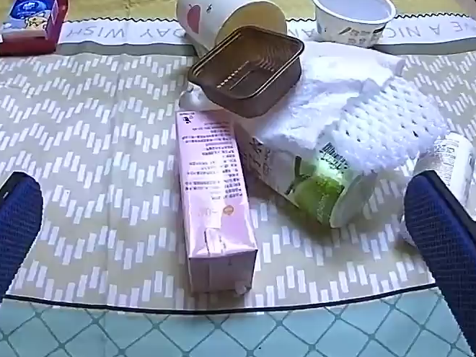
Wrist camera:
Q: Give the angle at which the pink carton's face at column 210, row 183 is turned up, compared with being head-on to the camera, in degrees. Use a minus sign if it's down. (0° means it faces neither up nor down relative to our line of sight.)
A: 37
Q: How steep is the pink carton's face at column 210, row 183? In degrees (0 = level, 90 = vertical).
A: 2 deg
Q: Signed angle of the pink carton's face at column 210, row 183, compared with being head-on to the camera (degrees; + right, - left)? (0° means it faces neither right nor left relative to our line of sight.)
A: 0
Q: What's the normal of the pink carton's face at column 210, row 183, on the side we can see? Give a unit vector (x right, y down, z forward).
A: x=0.04, y=-0.61, z=-0.79
